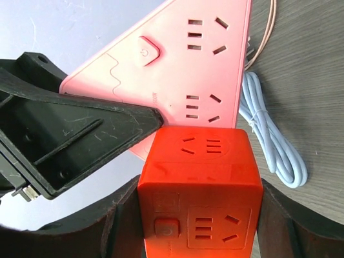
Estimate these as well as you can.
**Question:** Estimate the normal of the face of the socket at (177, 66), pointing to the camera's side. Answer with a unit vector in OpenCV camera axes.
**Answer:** (-0.19, 0.38, -0.91)

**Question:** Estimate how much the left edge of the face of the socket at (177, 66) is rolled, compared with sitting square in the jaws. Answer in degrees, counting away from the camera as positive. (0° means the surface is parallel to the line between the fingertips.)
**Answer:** 4

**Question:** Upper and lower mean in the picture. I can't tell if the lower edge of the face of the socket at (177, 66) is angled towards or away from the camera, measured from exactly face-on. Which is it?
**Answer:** away from the camera

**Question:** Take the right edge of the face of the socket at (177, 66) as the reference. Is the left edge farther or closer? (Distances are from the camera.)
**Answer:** farther

